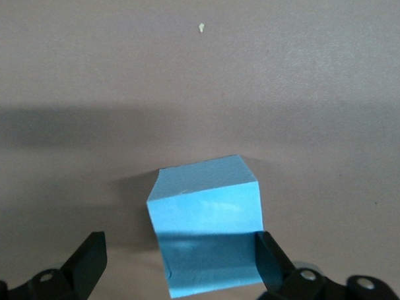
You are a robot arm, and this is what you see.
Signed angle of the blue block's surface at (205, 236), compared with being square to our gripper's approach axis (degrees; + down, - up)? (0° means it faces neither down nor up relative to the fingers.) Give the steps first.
Normal (right, down, forward): x=0.05, y=0.21, z=-0.98
Fingers: x=-0.02, y=-0.14, z=0.99
Result: 4
